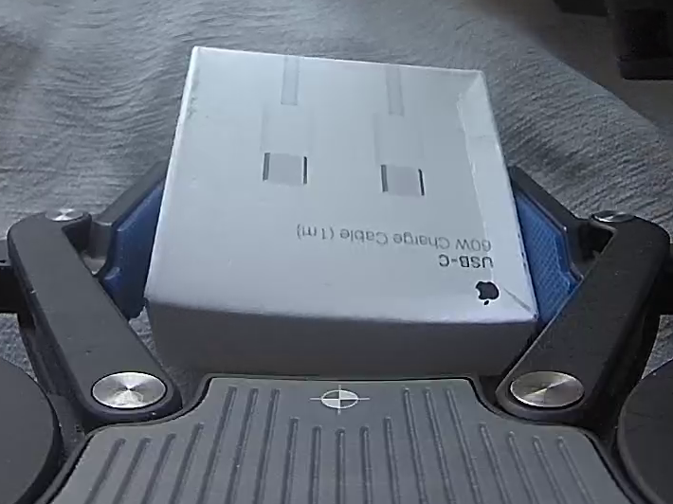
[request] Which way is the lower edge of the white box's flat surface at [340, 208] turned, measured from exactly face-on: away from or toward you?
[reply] toward
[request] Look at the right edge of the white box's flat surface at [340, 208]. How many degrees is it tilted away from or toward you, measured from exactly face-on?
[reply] 7 degrees away
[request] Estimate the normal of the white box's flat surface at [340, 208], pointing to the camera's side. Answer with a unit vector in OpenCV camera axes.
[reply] x=0.09, y=-0.55, z=-0.83
